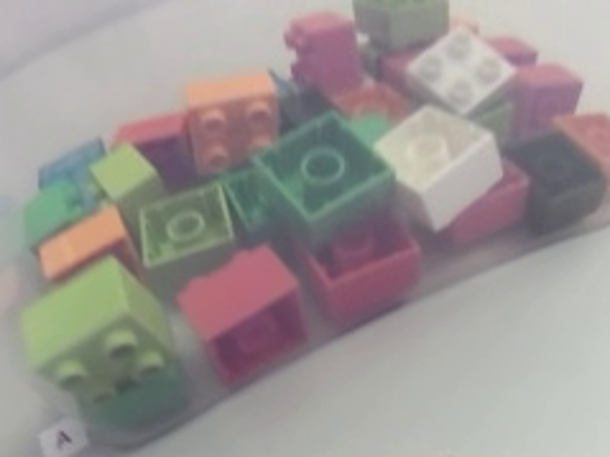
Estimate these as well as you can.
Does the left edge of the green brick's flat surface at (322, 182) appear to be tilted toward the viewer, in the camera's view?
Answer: yes
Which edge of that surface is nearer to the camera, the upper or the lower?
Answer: upper
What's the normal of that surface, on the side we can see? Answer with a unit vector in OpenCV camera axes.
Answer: x=0.42, y=0.65, z=-0.64
